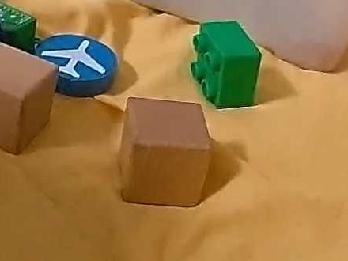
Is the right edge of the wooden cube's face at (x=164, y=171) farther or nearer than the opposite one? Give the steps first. Normal (right, down, forward): x=0.16, y=0.45, z=-0.88
Result: farther
